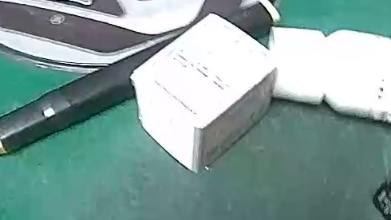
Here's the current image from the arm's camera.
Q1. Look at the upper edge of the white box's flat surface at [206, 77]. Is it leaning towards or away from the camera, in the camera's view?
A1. Away from the camera.

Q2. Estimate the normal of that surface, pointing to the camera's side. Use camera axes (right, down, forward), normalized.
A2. (0.05, -0.57, -0.82)

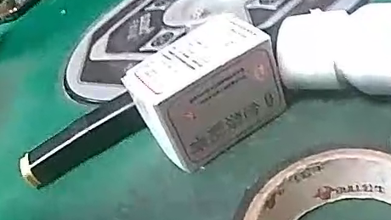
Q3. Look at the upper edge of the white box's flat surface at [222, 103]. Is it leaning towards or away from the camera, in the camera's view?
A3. Towards the camera.

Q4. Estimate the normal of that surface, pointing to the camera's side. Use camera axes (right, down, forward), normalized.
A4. (0.43, 0.37, -0.83)

